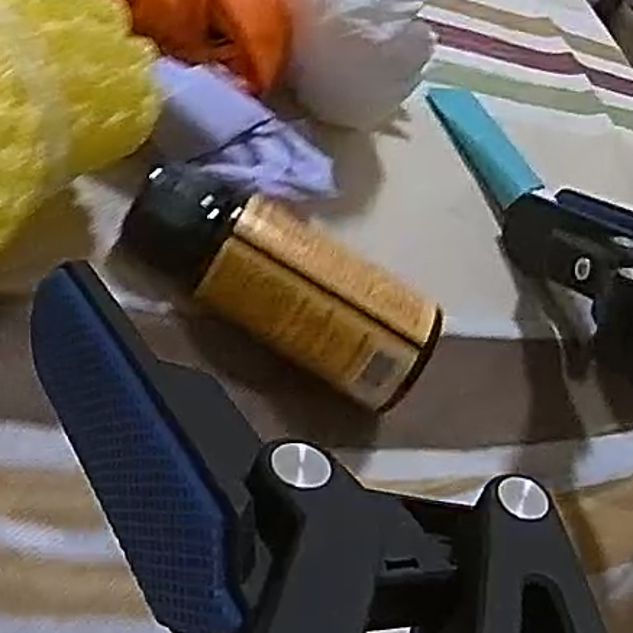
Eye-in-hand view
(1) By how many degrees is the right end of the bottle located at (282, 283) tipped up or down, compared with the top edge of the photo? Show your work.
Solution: Ends: right (421, 373); left (139, 193)
Result: 33 degrees down
